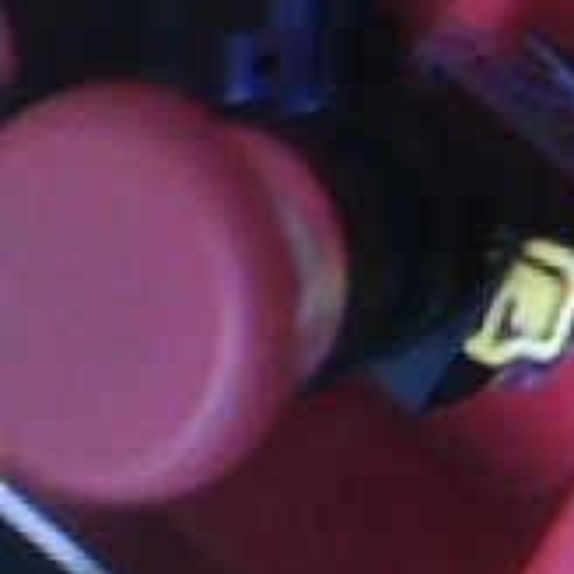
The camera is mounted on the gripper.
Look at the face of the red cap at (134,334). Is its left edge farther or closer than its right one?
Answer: farther
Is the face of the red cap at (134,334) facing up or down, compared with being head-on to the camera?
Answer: down
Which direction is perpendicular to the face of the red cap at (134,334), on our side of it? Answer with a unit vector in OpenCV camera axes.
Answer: [-0.60, 0.18, -0.78]
